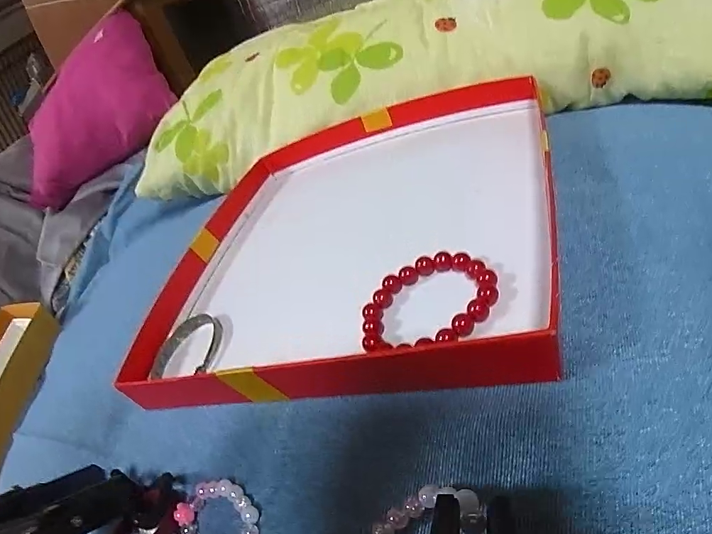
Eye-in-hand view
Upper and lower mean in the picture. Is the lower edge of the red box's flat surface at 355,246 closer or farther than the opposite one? closer
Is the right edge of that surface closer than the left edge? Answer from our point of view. yep
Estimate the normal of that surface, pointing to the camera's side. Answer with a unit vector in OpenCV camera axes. [-0.44, -0.70, -0.55]
